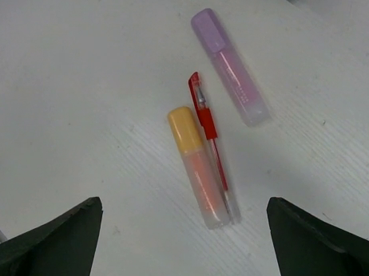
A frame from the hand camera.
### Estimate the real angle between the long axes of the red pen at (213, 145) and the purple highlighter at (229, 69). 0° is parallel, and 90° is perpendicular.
11 degrees

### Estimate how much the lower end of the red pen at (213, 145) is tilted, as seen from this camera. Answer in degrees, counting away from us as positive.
-4

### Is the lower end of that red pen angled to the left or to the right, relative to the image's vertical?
right

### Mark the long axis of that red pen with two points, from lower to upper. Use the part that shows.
(234, 218) and (191, 73)

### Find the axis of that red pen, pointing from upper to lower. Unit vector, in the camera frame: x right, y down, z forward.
x=0.28, y=0.95, z=-0.11

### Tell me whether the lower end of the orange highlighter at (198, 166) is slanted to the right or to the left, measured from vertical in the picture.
right

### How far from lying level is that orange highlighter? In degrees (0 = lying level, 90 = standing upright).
3 degrees

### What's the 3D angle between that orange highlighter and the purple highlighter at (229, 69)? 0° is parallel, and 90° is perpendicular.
8 degrees

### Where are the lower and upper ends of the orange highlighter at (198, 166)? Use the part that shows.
(220, 226) and (177, 108)

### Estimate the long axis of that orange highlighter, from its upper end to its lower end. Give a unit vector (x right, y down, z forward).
x=0.34, y=0.94, z=-0.10

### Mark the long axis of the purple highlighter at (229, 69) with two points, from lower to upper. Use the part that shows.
(259, 122) and (198, 13)

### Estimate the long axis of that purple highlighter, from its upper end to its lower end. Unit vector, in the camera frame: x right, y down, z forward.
x=0.46, y=0.88, z=-0.12

